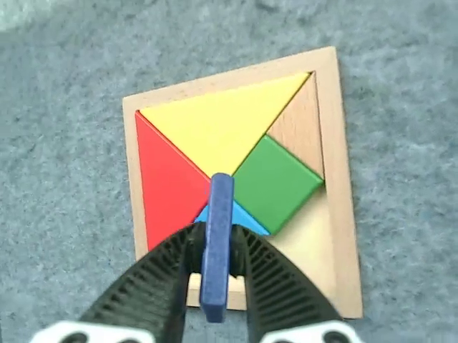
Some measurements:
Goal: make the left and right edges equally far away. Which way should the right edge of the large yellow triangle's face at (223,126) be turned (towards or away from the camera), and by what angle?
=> turn it away from the camera by 27°
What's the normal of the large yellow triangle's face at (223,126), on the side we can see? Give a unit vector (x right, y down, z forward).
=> (-0.43, 0.00, -0.90)
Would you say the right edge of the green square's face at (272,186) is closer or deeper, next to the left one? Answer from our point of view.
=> closer
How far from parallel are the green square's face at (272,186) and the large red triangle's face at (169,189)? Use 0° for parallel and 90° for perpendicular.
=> 1°
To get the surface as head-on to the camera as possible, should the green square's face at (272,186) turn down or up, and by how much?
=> turn it up by 4°
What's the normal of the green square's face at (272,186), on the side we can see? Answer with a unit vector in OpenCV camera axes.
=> (-0.44, 0.02, -0.90)
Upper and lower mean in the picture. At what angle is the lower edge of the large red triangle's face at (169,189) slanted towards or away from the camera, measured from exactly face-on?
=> away by 6°
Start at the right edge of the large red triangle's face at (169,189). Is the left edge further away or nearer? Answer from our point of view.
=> further away
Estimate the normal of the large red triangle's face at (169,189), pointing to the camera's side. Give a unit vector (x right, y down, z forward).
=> (-0.44, 0.03, -0.90)
